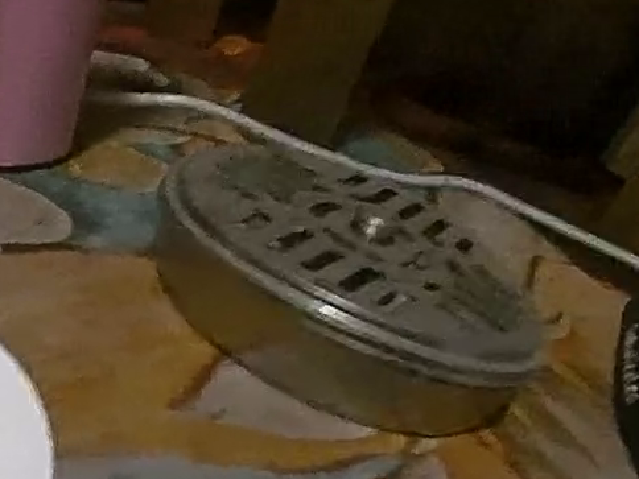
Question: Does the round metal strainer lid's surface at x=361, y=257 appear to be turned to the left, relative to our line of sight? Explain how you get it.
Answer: Normal (right, down, forward): x=0.38, y=-0.83, z=-0.42
Result: no

